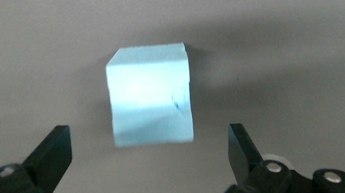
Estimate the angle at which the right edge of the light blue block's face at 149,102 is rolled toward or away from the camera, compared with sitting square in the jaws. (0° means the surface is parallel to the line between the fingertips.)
1 degree toward the camera
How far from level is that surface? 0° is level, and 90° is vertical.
3 degrees
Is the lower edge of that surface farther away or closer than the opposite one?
Farther away
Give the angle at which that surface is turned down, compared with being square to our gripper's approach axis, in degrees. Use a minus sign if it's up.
1
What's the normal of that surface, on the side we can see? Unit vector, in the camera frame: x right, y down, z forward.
[0.00, 0.30, -0.95]
